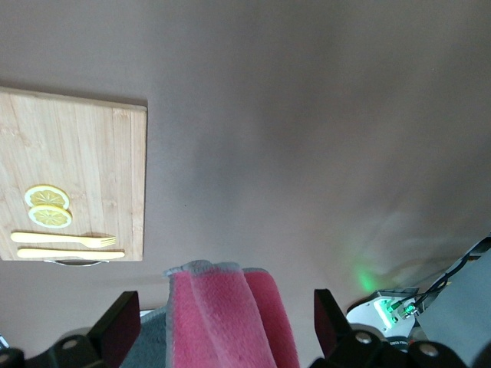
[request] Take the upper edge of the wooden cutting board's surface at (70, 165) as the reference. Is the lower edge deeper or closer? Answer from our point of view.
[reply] Deeper
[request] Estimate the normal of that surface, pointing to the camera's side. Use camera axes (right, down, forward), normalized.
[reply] (0.15, 0.65, -0.75)
